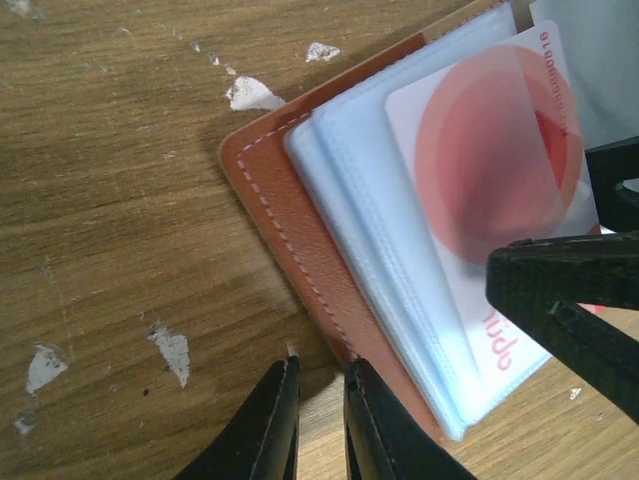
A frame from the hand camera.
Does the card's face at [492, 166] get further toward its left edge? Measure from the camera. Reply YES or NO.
NO
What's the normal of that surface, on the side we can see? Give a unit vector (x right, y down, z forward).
(0.34, 0.13, -0.93)
